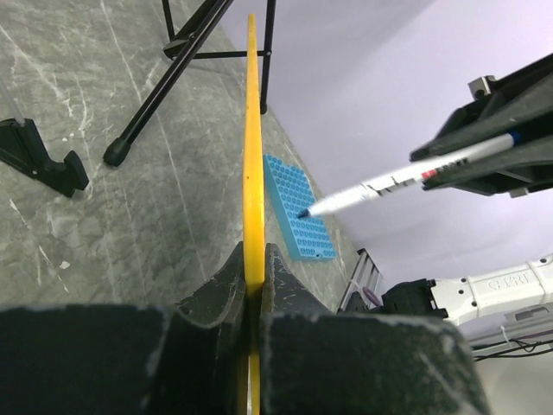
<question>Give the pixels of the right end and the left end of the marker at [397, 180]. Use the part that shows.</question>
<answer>[520, 136] and [297, 215]</answer>
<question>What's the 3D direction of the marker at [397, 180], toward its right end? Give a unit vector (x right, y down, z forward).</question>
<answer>[0.92, -0.32, 0.22]</answer>
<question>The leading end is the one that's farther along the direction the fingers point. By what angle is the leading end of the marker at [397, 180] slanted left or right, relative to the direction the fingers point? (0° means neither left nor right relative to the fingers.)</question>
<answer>right by 67 deg</answer>
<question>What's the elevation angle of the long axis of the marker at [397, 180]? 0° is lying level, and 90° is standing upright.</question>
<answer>49 deg</answer>
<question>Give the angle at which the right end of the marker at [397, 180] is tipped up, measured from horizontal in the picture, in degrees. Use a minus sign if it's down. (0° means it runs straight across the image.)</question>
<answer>20</answer>
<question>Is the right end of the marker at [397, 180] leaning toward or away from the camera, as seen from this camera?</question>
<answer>away from the camera</answer>
